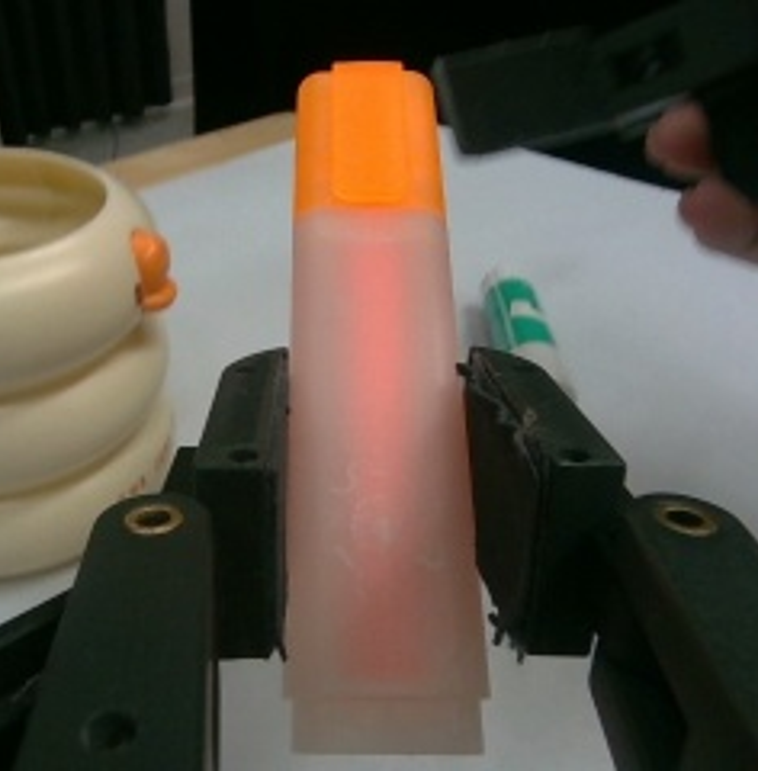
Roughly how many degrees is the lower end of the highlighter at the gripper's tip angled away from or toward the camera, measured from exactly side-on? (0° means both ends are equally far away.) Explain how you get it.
Ends: lower <392, 753>; upper <355, 62>
Axis, upper to lower (right, down, forward): [0.05, 0.95, -0.31]
Result: toward by 21°
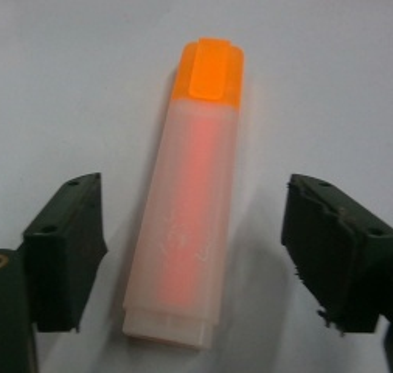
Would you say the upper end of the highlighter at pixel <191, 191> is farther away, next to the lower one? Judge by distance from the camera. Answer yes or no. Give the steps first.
Ends: upper <215, 38>; lower <167, 343>
Axis, lower to upper (right, down, forward): [0.13, -0.86, 0.49]
Result: yes
